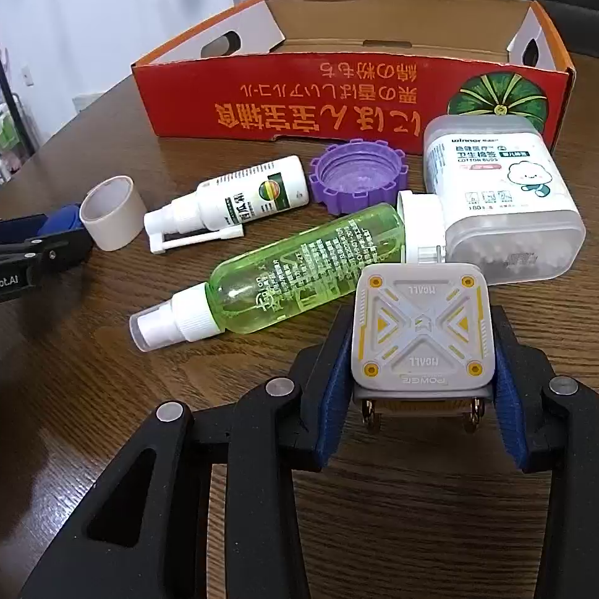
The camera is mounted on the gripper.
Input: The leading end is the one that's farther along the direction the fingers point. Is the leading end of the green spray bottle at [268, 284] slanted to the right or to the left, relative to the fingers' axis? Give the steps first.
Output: Ends: right [403, 224]; left [134, 343]
Axis, left to right (right, down, forward): [0.91, -0.41, -0.06]
Fingers: [0.29, -0.46, 0.84]
Result: right
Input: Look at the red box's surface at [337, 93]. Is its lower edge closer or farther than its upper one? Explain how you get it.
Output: Normal (right, down, forward): [-0.34, 0.84, -0.42]
Result: farther
